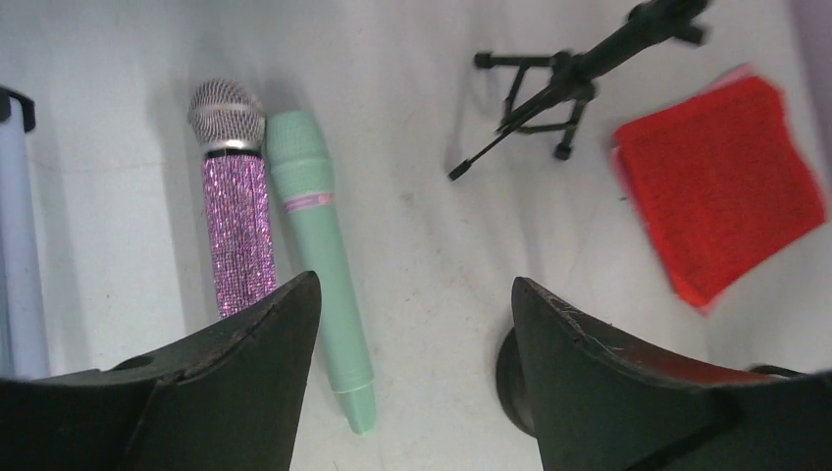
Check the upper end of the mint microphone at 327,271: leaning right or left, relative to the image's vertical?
Left

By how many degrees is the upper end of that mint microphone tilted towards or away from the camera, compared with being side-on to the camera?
Towards the camera by 3 degrees

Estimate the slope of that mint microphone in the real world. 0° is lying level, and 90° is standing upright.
4 degrees

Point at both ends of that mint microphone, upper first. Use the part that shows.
290,112 and 366,433

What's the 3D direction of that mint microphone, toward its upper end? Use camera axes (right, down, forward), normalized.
(-0.23, -0.97, -0.02)

